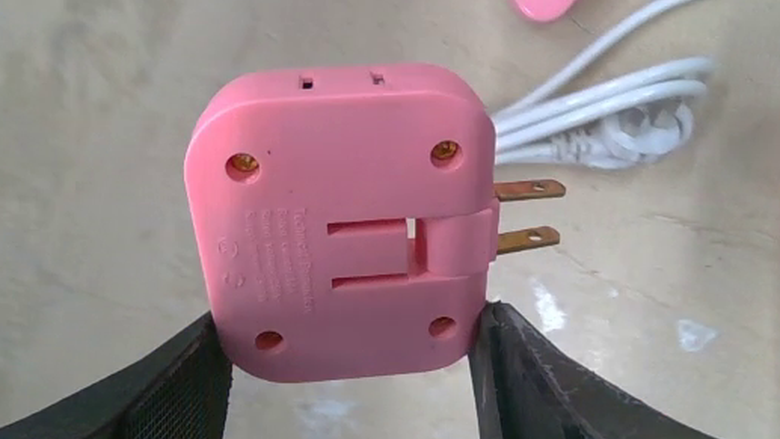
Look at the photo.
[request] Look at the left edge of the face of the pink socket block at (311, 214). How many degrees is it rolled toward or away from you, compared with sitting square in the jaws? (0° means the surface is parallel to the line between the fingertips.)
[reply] Toward by 6°.
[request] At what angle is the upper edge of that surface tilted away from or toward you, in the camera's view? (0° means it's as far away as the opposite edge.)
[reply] Toward by 31°.
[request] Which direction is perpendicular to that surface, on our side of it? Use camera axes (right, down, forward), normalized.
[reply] [0.11, 0.52, -0.85]
